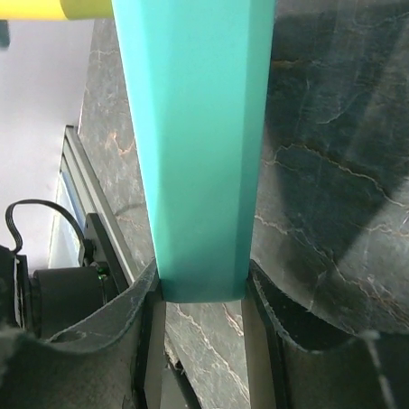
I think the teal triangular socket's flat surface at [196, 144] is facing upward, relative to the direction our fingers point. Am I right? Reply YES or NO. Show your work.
Normal (right, down, forward): x=0.08, y=0.57, z=-0.82
Fingers: x=0.01, y=-0.74, z=0.68
Result: YES
